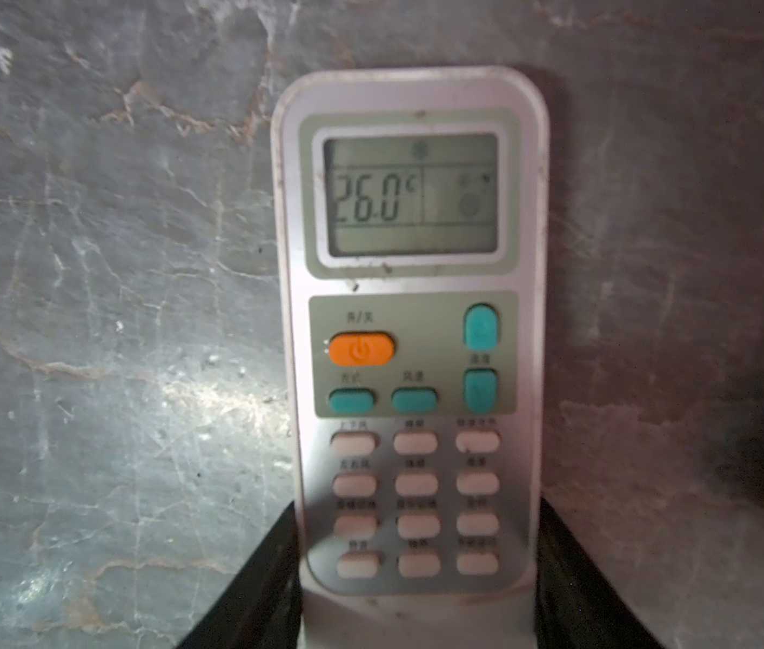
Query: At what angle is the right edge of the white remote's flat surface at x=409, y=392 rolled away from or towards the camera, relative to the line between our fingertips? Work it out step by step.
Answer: Normal (right, down, forward): [-0.09, 0.13, -0.99]
Line between the fingertips: [1.00, 0.00, -0.07]
Result: 1° towards
